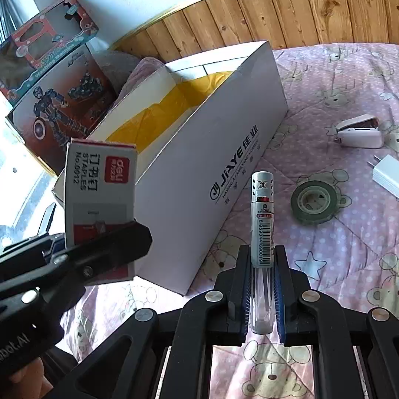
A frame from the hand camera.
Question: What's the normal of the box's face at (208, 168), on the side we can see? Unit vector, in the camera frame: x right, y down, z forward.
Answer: x=0.73, y=0.21, z=-0.65

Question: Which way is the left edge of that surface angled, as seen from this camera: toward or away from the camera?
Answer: Toward

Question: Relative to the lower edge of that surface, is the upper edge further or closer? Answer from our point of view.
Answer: Closer

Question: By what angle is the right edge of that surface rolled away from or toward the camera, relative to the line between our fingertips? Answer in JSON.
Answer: {"direction": "away", "degrees": 61}

